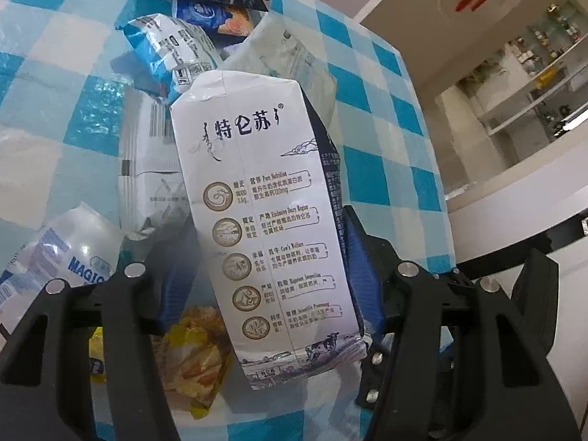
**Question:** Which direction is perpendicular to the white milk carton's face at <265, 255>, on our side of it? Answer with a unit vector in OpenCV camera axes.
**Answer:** x=0.10, y=0.09, z=-0.99

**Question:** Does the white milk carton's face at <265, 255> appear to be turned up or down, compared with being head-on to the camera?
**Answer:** down

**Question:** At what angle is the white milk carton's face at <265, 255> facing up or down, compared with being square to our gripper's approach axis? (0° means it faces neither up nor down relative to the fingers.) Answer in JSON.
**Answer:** {"direction": "up", "degrees": 26}

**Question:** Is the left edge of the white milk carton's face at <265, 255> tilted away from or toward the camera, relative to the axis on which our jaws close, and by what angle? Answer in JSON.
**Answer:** {"direction": "none", "degrees": 0}

